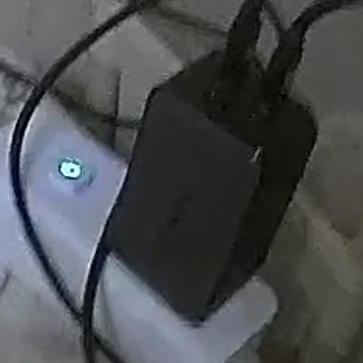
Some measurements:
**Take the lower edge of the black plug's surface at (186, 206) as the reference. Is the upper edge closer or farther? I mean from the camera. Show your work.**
Normal (right, down, forward): x=-0.51, y=0.42, z=-0.75
Result: closer

